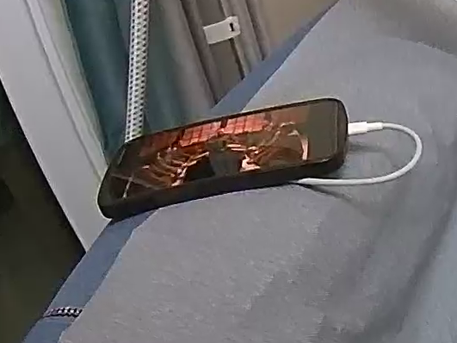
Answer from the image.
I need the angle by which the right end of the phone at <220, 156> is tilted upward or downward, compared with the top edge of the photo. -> Up by 13 degrees
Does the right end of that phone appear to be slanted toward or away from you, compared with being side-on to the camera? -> Toward
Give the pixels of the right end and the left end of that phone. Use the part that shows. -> <348, 131> and <95, 188>
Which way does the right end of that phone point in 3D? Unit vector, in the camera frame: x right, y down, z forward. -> x=0.96, y=-0.17, z=-0.21
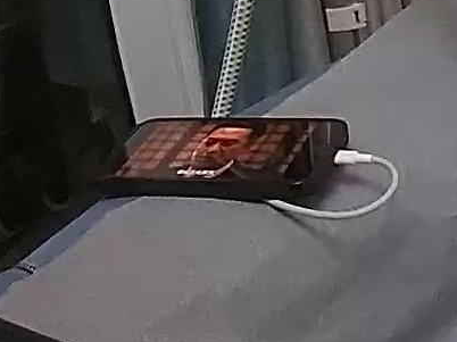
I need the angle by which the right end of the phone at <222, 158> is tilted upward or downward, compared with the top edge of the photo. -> Up by 1 degree
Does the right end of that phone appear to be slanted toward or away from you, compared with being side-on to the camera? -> Toward
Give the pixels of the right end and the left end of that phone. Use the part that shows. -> <348, 156> and <98, 162>
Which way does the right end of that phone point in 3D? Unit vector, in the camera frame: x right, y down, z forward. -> x=0.91, y=0.00, z=-0.41
